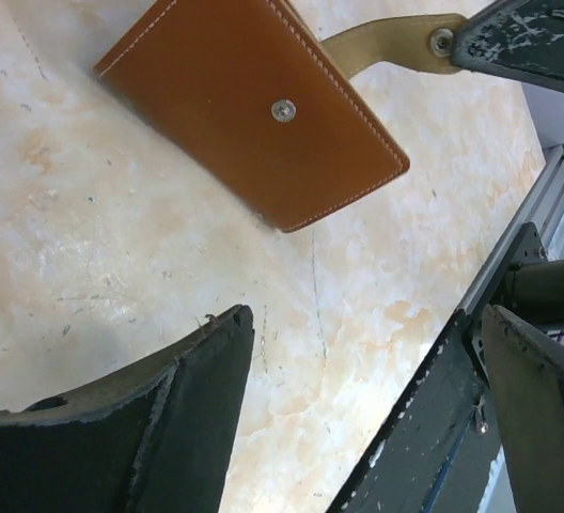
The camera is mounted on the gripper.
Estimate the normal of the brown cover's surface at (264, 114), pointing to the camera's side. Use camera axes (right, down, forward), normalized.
[-0.18, 0.75, -0.63]
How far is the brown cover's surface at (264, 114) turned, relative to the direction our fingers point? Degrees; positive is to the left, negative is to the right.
3
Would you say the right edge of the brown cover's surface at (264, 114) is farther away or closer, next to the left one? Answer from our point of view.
closer
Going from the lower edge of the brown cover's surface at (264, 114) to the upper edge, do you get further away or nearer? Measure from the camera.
nearer
